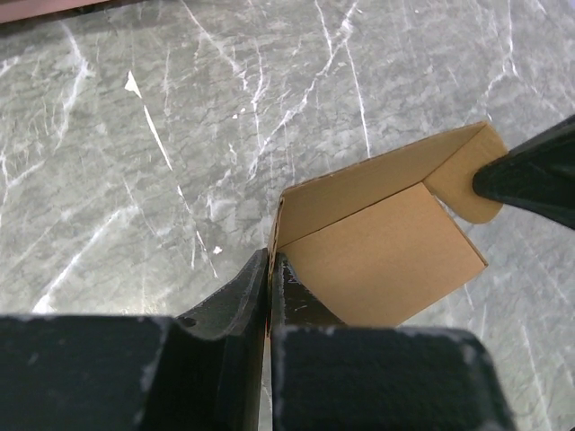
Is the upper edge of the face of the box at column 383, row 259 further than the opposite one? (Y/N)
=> Y
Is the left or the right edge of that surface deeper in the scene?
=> Right
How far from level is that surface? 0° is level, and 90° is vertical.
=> 7 degrees
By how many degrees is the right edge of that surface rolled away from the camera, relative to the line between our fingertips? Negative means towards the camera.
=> 10
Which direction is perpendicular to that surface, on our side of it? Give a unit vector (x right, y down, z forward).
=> [0.18, -0.42, -0.89]
